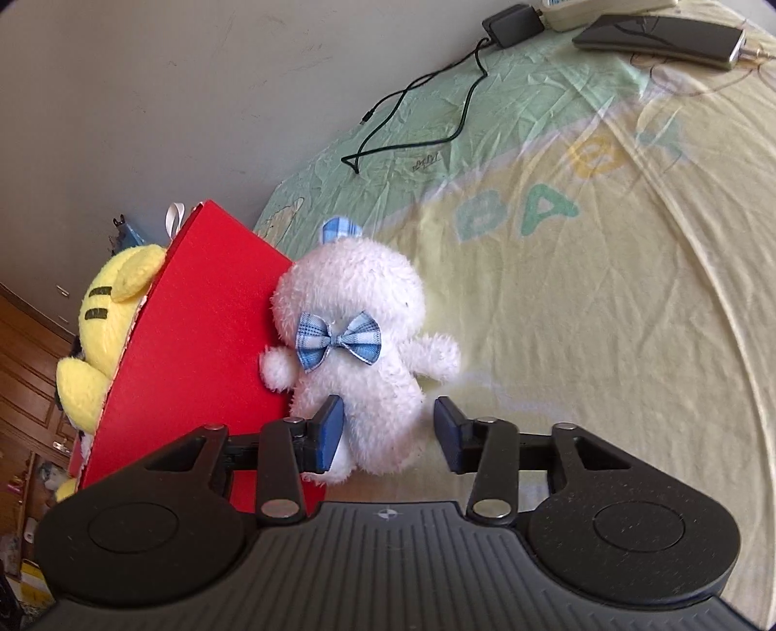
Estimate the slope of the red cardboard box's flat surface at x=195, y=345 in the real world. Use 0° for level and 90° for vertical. 89°
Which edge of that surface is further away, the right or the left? the right edge
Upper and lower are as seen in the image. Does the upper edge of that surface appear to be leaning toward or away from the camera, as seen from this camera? away
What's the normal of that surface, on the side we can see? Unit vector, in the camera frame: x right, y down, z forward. [0.77, -0.28, -0.57]
